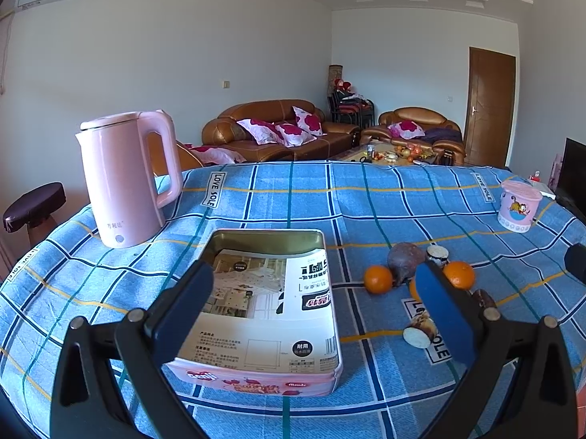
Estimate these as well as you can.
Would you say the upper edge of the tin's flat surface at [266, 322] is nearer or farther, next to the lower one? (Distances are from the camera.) Farther.
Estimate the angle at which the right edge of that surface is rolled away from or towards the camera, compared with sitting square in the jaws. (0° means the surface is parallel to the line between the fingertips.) 0°.
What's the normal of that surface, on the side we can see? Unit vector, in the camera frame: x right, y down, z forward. x=-0.03, y=-0.87, z=-0.50
